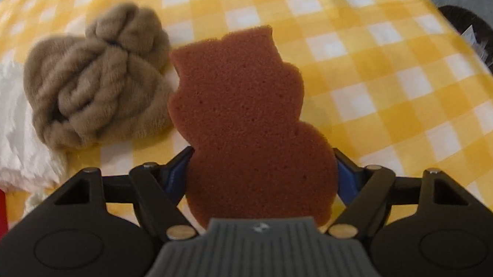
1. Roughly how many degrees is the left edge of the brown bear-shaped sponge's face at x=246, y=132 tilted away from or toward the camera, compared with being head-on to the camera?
away by 5 degrees
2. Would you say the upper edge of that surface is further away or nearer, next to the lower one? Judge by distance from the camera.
further away
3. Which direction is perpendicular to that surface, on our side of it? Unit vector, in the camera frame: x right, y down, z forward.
[-0.08, -0.12, -0.99]
